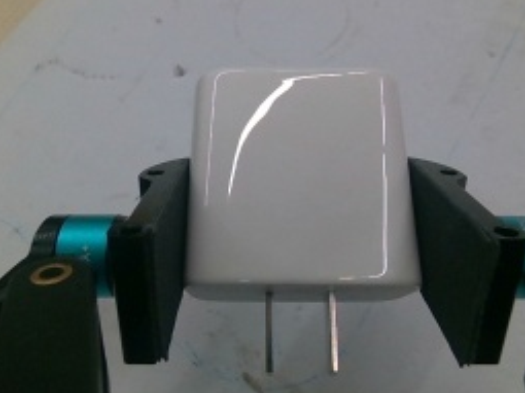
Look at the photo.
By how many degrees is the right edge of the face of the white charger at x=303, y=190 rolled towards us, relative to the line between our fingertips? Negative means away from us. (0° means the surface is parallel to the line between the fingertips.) 4
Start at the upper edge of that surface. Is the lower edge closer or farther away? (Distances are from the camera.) closer
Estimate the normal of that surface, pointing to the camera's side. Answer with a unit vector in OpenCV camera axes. x=-0.06, y=-0.31, z=-0.95
